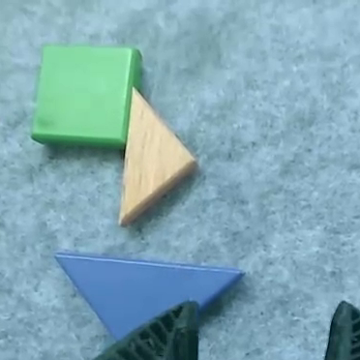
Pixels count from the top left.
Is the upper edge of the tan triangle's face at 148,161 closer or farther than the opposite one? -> farther
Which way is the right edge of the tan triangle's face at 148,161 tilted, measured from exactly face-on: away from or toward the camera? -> toward the camera
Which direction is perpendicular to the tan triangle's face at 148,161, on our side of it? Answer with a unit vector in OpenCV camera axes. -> [-0.22, -0.19, -0.96]
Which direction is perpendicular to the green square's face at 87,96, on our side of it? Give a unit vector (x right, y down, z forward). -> [-0.23, -0.20, -0.95]
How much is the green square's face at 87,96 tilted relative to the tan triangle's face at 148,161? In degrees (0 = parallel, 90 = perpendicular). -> 1 deg
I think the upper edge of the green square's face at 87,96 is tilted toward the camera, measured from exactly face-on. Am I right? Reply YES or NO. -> NO
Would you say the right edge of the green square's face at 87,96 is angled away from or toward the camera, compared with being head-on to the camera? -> toward the camera
